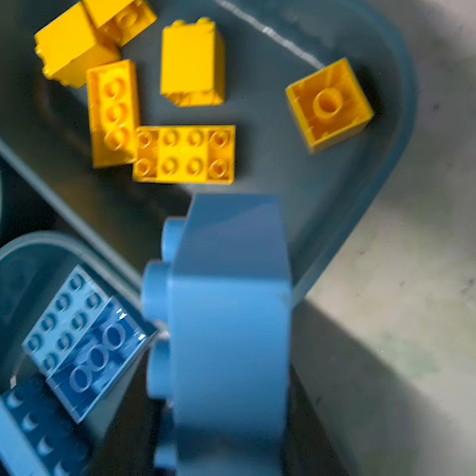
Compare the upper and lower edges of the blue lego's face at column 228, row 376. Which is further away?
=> Lower.
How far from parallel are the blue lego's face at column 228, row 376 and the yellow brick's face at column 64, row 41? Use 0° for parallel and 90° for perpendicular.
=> 24 deg.
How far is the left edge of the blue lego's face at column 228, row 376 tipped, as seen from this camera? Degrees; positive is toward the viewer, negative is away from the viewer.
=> -2
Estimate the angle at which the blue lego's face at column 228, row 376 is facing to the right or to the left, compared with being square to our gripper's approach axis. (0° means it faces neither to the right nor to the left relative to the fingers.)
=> Left by 5 deg.
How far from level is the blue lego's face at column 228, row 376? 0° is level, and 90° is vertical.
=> 24 deg.
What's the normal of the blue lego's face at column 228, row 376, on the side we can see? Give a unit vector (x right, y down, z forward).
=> x=0.00, y=0.45, z=-0.89
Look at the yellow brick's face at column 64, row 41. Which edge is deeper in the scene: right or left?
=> Left.
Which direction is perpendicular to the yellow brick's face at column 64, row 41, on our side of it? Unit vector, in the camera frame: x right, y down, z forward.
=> x=-0.23, y=0.12, z=-0.97
